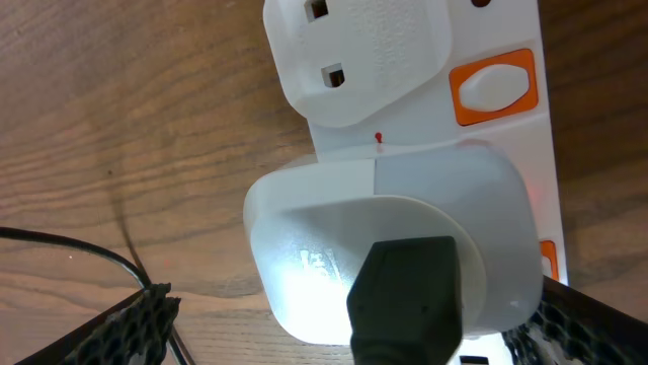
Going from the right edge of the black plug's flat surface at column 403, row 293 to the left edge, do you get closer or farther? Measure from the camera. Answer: farther
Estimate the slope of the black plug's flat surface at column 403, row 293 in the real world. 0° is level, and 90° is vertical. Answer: 87 deg
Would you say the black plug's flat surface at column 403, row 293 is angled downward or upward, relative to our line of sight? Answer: upward
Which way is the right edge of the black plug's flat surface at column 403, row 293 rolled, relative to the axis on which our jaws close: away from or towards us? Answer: towards us
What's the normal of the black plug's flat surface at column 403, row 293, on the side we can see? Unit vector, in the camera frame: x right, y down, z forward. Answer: (-0.20, -0.96, -0.20)
